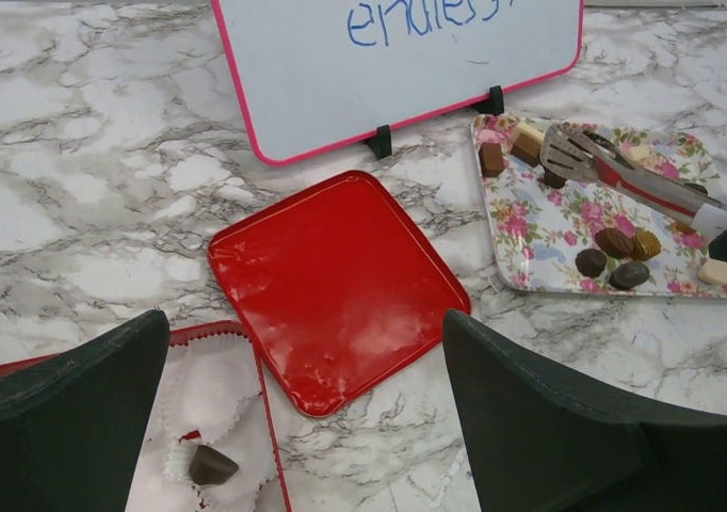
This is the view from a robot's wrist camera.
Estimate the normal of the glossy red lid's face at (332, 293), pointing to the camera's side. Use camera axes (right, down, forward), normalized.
(0.21, -0.43, -0.88)
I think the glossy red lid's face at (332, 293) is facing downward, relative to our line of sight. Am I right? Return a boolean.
false
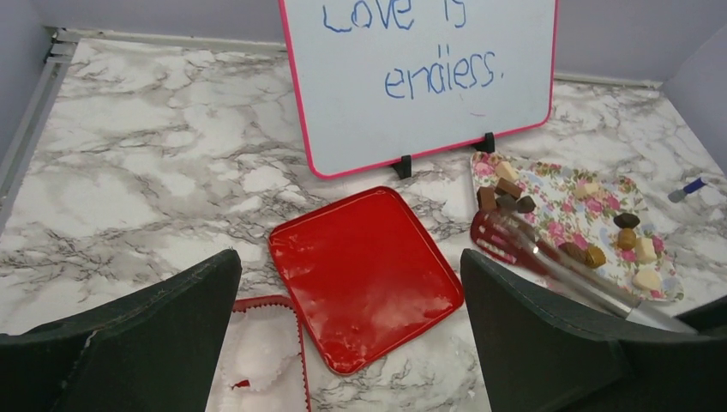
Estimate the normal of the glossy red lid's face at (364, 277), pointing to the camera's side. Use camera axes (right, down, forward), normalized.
(0.19, -0.51, -0.84)
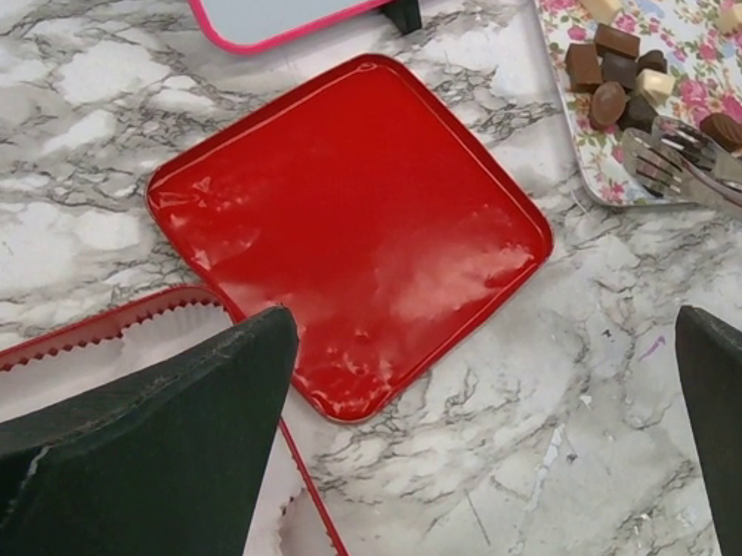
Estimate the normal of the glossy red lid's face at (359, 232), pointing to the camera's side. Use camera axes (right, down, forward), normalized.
(0.11, -0.30, -0.95)
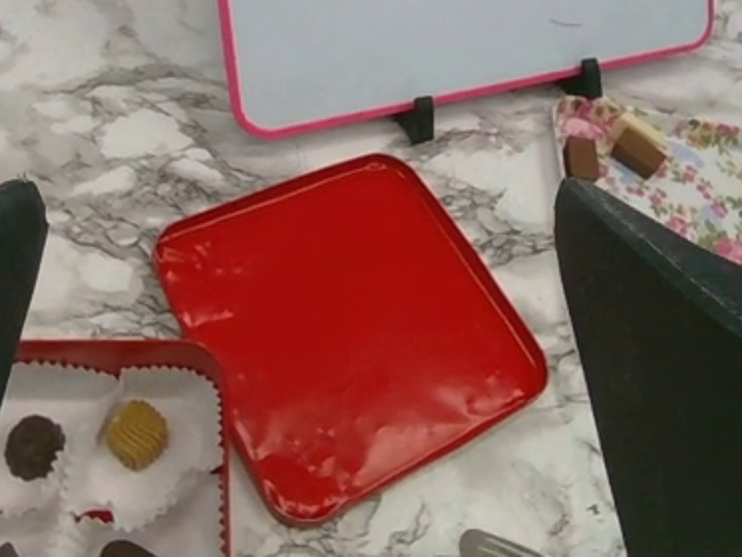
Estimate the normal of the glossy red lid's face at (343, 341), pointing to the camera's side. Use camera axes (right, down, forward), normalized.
(0.24, -0.48, -0.84)
